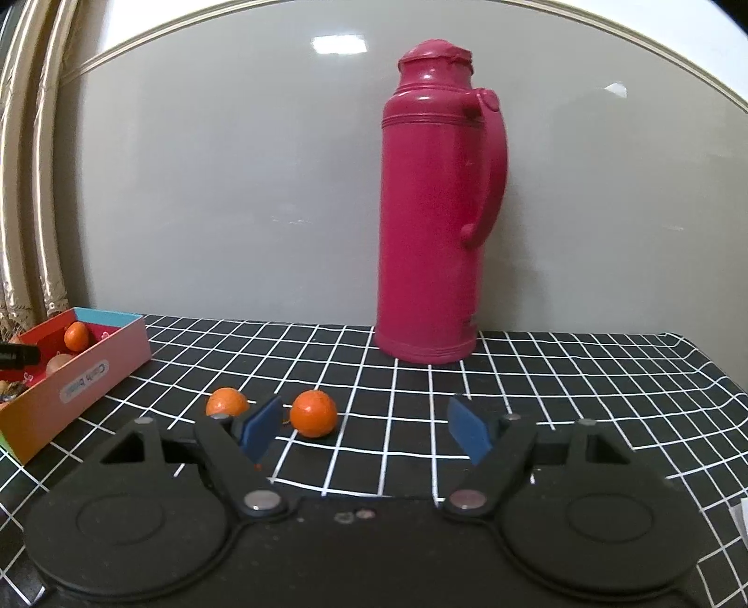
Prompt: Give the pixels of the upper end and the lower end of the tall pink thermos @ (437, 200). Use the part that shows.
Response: (445, 40) and (419, 363)

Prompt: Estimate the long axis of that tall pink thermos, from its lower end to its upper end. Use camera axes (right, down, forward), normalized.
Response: [0.06, -0.95, -0.32]

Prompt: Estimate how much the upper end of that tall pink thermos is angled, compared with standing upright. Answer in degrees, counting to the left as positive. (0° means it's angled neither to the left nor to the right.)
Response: -2

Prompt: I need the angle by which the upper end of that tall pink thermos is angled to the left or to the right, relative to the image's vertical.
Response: Right by 4 degrees

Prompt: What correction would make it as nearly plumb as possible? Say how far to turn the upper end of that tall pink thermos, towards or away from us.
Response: Turn it towards us by 1 degree

